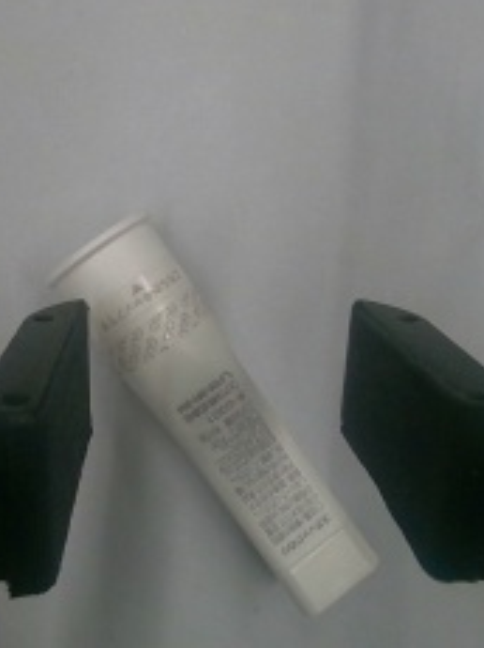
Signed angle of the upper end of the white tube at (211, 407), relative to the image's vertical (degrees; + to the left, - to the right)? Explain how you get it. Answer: Ends: upper (91, 241); lower (345, 594)
Result: 36
